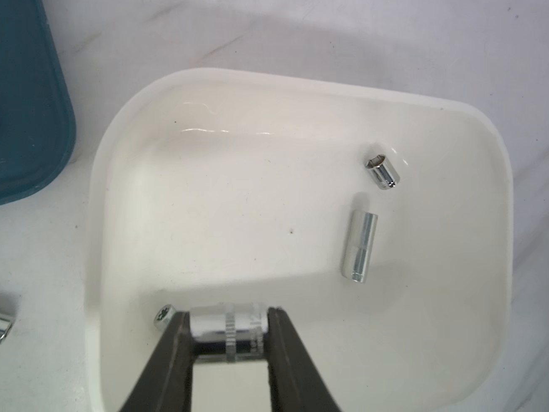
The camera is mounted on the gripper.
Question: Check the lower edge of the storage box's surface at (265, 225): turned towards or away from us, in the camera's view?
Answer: Away from us.

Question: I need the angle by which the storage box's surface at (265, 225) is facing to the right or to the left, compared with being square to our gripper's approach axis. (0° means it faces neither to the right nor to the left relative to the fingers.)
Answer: To the right by 18 degrees.

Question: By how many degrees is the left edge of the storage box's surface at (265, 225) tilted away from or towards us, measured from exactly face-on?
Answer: Towards us by 26 degrees.

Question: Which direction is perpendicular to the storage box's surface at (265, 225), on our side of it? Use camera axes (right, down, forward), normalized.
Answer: [0.46, 0.16, -0.87]

